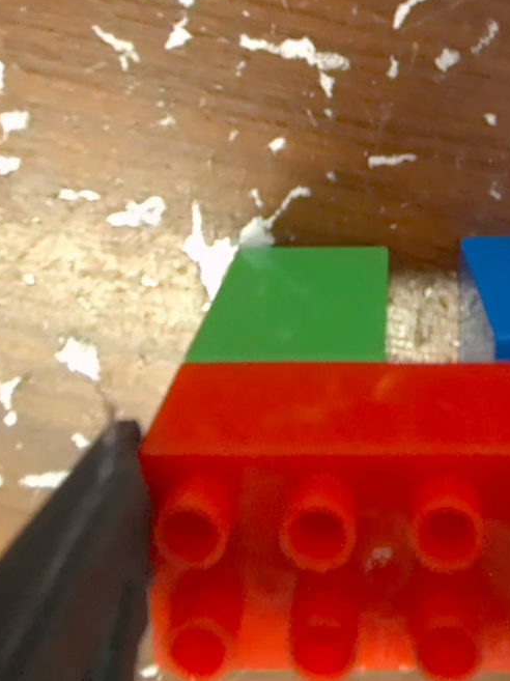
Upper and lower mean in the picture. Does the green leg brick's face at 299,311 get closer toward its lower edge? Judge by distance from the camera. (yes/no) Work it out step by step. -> Normal (right, down, forward): [-0.04, -0.84, -0.54]
Result: yes
